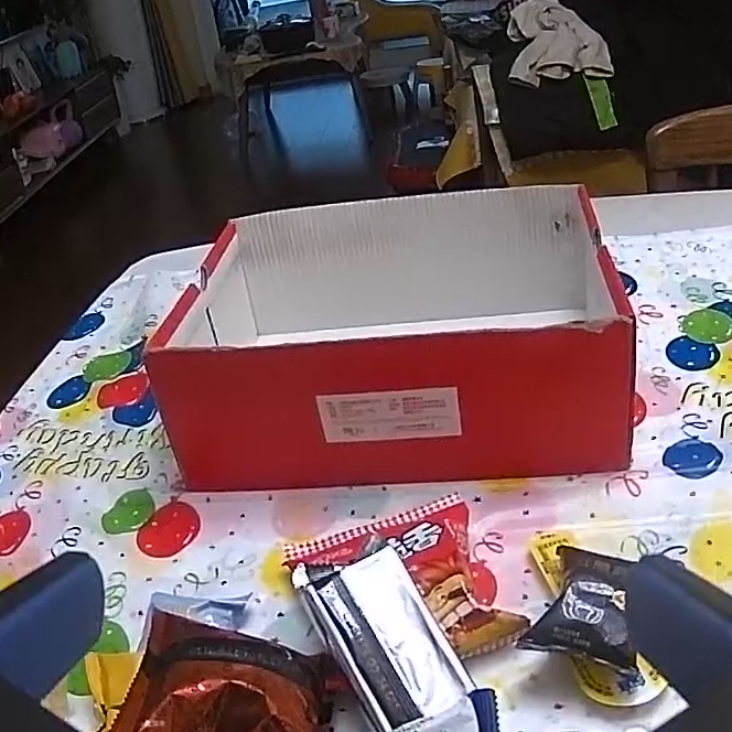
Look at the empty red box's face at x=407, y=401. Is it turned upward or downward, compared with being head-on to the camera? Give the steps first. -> Normal (right, down, forward): x=-0.11, y=0.58, z=-0.81
Result: Down.
